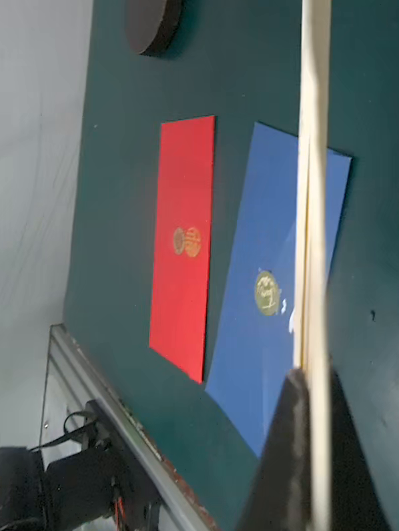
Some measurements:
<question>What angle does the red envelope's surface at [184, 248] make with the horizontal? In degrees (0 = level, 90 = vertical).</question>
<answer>0 degrees</answer>
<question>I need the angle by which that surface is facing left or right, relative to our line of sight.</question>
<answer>left by 61 degrees</answer>
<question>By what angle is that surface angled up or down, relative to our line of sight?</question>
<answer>down by 4 degrees</answer>
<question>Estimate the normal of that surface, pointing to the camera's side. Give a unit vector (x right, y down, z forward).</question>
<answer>(-0.86, 0.05, -0.51)</answer>
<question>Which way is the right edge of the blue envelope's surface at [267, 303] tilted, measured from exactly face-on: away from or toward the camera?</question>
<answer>toward</answer>
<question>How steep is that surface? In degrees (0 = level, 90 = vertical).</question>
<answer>1 degree</answer>
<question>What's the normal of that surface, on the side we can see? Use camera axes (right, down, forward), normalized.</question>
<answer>(-0.87, 0.05, -0.49)</answer>
